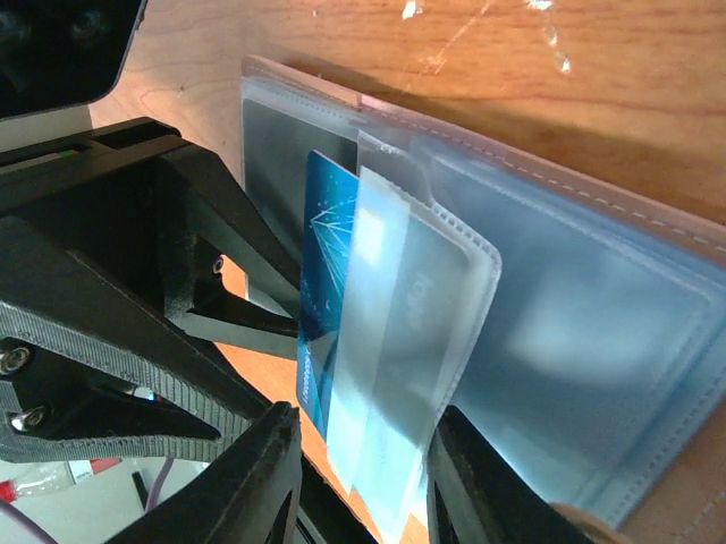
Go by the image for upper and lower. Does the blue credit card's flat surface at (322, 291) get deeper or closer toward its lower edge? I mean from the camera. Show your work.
Normal (right, down, forward): (-0.79, 0.22, -0.57)
Result: deeper
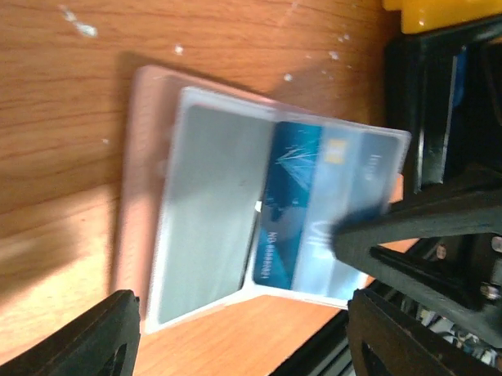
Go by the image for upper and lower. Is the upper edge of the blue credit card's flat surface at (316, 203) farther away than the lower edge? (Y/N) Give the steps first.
Normal (right, down, forward): (-0.07, 0.26, -0.96)
Result: N
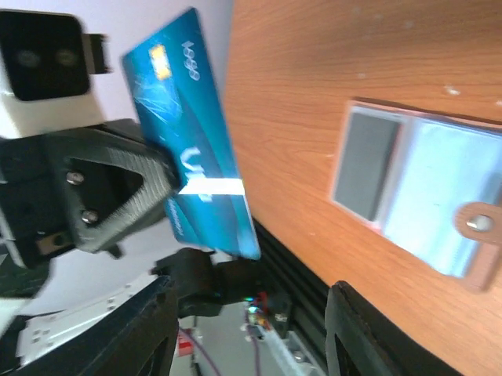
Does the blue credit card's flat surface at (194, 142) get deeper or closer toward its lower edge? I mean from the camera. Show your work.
Normal (right, down, forward): (-0.62, 0.31, -0.72)
Result: deeper
